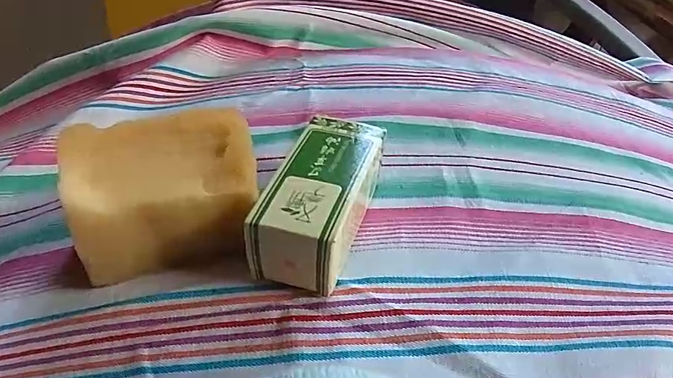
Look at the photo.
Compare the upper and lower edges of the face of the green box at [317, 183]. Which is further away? Upper
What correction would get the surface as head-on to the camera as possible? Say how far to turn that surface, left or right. Turn it 1 deg left
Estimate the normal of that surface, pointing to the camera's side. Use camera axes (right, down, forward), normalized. [0.05, -0.74, -0.67]
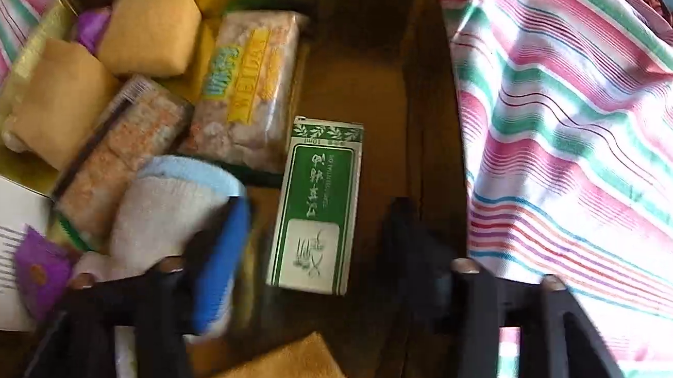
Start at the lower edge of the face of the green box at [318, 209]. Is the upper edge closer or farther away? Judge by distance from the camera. Farther away
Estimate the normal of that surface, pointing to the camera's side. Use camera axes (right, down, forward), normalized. [-0.01, -0.25, -0.97]
